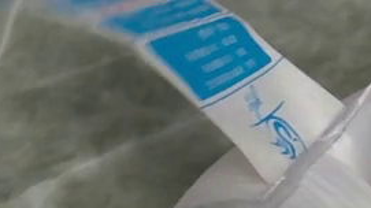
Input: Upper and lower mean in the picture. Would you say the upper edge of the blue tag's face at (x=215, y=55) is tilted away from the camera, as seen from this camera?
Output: yes
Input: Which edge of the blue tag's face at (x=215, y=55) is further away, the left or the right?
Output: the right edge
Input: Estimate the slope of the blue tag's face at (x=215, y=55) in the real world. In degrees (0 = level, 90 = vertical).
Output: 33 degrees
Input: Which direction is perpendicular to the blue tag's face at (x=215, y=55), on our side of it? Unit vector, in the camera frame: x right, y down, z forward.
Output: [0.25, -0.67, -0.70]
